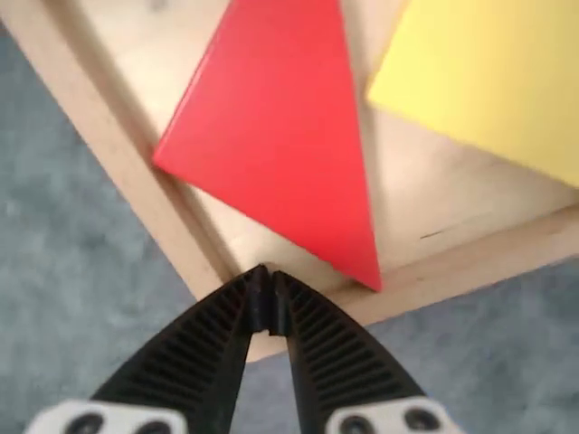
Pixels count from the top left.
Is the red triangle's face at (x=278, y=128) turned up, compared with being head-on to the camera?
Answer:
No
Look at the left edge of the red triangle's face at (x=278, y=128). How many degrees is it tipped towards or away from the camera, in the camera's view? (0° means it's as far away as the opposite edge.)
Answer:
0°
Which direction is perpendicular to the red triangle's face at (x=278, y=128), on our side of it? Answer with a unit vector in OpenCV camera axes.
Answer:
(0.02, 0.43, -0.90)
